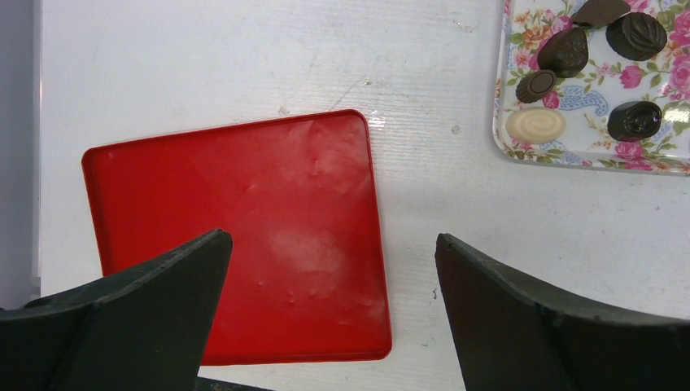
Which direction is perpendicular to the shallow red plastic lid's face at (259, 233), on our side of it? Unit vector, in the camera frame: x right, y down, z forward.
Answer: (-0.13, 0.07, -0.99)
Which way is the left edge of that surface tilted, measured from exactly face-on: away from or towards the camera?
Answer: away from the camera
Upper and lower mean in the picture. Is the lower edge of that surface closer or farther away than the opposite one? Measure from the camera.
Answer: farther away
